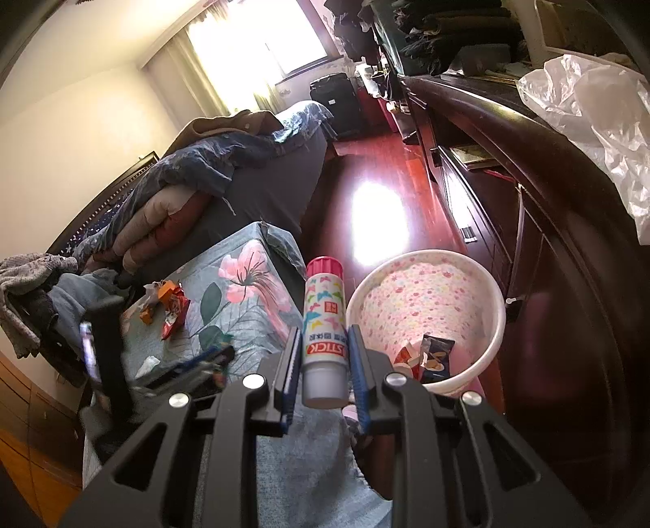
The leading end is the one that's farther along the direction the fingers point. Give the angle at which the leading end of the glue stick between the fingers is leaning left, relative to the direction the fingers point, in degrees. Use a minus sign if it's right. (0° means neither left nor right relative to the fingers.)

1

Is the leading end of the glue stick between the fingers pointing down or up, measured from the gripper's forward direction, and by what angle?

up by 29 degrees

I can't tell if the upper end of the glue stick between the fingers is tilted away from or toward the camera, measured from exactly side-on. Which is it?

away from the camera

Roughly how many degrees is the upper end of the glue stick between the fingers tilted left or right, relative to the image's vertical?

left by 1 degree

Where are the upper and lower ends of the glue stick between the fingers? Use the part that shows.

(324, 256) and (326, 408)

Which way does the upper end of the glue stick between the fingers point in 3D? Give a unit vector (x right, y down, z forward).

[-0.01, -0.68, 0.74]

